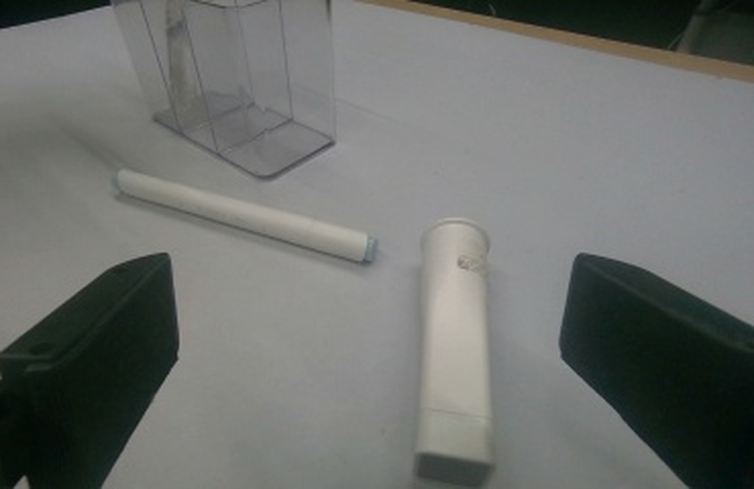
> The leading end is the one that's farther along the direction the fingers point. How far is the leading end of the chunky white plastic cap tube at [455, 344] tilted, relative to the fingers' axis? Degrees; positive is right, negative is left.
13
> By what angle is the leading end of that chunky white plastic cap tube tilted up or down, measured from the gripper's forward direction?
27 degrees up
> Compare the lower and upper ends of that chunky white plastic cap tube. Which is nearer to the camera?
lower
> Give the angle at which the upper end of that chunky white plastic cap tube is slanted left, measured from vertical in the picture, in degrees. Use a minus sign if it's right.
1
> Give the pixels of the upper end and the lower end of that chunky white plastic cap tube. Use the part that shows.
[453, 219] and [457, 484]
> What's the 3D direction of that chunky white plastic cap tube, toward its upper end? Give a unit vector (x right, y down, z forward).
x=0.11, y=-0.69, z=0.72
